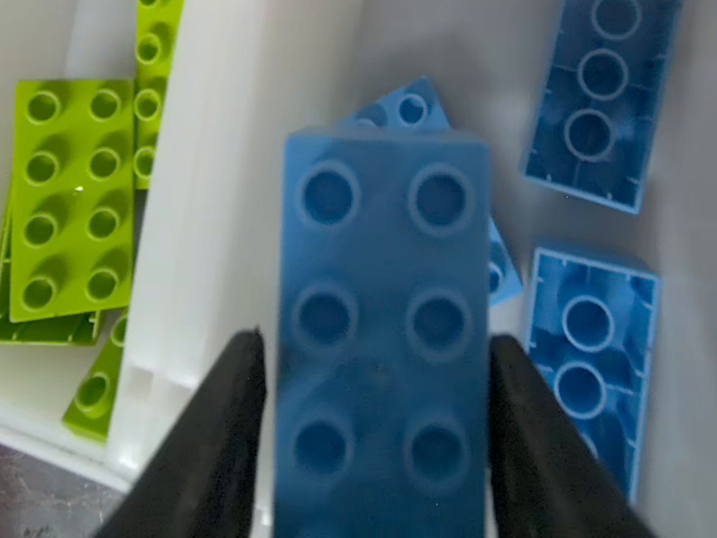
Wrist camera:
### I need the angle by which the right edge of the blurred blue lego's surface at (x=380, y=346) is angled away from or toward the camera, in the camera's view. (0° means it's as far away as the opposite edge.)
1° toward the camera.

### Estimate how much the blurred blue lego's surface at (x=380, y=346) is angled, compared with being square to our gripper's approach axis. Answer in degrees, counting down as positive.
-32

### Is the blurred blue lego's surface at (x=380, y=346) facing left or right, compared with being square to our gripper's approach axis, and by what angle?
2° left.

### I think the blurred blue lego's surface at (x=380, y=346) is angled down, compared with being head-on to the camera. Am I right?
Yes.

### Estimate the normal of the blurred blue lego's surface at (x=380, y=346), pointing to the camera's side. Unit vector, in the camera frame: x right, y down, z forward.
[-0.05, 0.28, -0.96]

